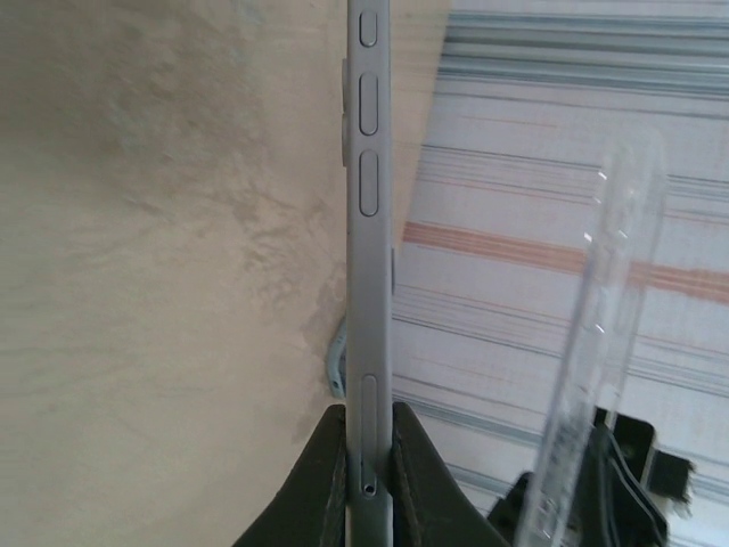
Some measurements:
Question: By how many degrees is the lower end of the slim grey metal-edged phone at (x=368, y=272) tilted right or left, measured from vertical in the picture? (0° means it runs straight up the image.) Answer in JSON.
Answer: {"direction": "none", "degrees": 0}

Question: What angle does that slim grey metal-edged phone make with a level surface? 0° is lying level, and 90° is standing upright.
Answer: 12°

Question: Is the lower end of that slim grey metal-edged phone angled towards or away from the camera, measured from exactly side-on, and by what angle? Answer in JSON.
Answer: {"direction": "towards", "degrees": 3}

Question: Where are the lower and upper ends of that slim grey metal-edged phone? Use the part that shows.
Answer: (x=369, y=546) and (x=368, y=0)

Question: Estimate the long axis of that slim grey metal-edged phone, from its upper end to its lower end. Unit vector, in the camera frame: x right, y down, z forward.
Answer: x=0.00, y=1.00, z=-0.03

